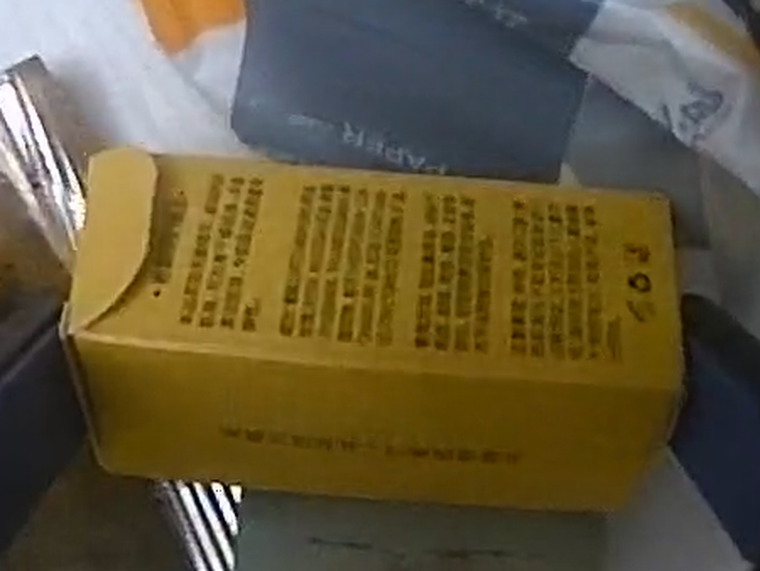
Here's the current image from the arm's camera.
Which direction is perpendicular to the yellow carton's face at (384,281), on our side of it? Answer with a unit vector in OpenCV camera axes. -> x=-0.04, y=-0.55, z=-0.83
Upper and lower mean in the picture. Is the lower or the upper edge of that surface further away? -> upper
